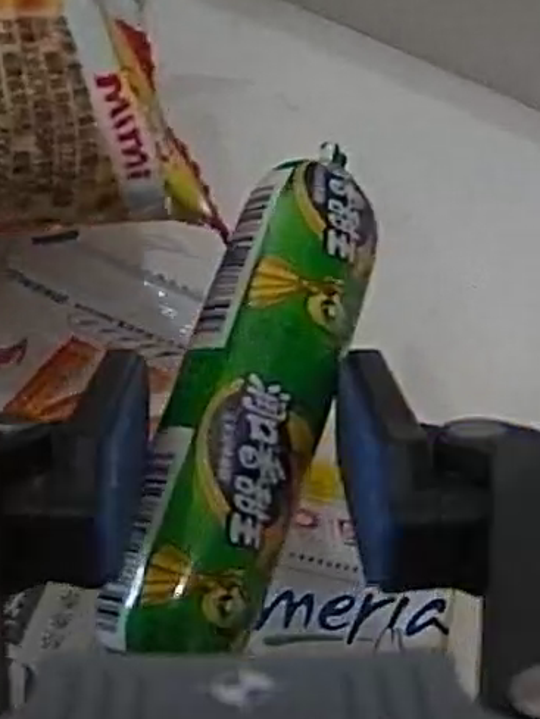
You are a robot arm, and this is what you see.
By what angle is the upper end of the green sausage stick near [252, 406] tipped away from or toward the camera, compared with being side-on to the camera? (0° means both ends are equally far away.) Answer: Away from the camera by 23 degrees
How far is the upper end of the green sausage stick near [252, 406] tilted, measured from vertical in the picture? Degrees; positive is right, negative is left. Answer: 19
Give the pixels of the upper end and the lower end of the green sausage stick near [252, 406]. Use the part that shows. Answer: [337, 147] and [164, 661]
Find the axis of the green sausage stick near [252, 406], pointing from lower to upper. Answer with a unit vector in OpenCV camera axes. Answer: [0.28, -0.86, 0.41]
